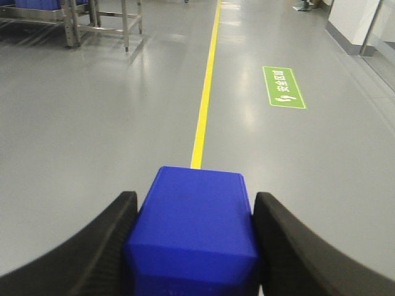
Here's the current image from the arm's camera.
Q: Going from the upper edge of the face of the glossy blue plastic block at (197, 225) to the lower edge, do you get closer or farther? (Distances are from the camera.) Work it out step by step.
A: Normal (right, down, forward): (0.08, -0.96, -0.26)
Result: closer
